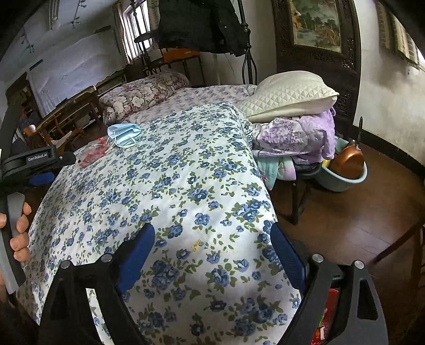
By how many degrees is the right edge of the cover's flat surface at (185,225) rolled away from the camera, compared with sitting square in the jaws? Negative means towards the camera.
-10
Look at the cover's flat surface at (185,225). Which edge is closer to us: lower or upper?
Lower.
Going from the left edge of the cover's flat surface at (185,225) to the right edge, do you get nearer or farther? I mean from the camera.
Nearer.
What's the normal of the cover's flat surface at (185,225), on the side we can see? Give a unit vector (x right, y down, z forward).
[-0.17, -0.73, -0.66]
